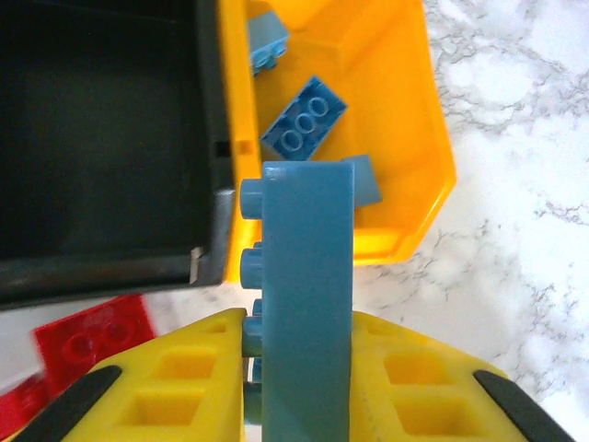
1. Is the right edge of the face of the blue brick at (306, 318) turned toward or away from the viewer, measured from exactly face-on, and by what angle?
toward the viewer by 1°
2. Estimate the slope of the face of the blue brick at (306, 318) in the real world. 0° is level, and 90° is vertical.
28°
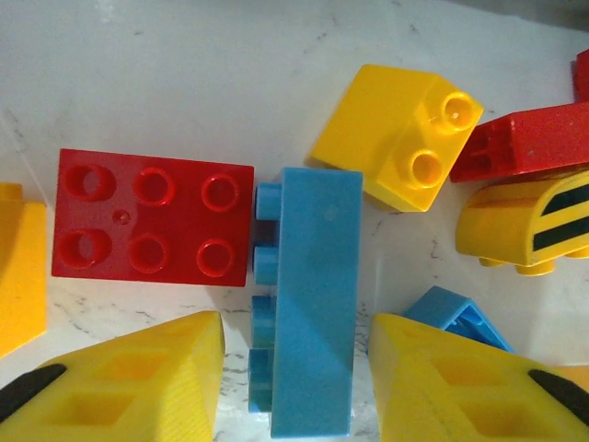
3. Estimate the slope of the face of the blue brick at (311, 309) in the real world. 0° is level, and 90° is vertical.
1°
